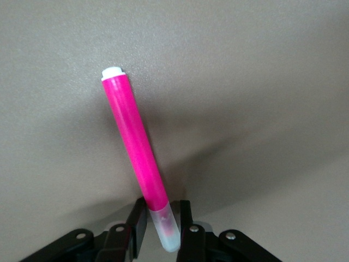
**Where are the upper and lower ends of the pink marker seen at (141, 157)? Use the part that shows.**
(110, 67) and (175, 250)

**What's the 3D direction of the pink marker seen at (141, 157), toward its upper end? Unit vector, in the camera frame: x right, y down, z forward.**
[-0.27, -0.93, -0.26]

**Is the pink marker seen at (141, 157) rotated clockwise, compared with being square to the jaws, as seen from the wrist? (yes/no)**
no

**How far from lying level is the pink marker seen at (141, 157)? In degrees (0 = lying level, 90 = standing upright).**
1 deg

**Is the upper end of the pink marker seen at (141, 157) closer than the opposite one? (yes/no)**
yes

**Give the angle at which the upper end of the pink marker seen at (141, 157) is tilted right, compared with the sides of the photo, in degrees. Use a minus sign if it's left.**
-19

